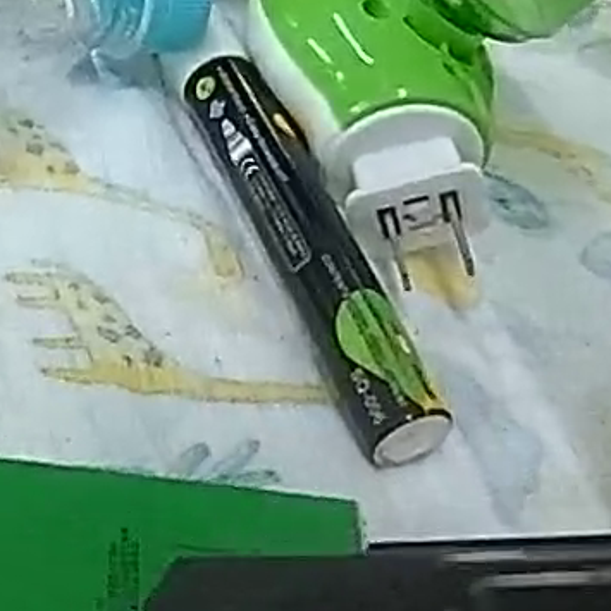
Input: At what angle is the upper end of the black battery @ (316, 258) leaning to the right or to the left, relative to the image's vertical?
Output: 28 degrees left
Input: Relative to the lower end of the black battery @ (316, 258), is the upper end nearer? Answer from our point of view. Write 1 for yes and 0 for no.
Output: 0
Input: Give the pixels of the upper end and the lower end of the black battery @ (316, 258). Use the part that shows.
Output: (206, 61) and (419, 459)
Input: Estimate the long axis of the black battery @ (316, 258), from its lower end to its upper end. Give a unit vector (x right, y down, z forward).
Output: (-0.37, -0.75, 0.55)
